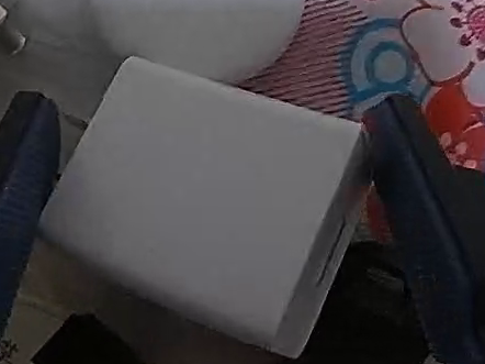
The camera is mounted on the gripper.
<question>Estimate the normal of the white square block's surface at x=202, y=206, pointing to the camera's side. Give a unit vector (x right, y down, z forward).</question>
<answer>[-0.18, -0.23, -0.96]</answer>
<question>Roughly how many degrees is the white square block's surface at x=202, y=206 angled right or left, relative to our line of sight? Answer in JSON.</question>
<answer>{"direction": "left", "degrees": 14}</answer>
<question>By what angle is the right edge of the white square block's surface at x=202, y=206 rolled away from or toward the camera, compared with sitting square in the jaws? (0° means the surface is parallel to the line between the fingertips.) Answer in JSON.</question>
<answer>{"direction": "toward", "degrees": 13}</answer>
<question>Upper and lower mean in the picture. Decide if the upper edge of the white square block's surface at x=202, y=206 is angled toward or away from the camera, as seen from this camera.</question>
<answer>away</answer>
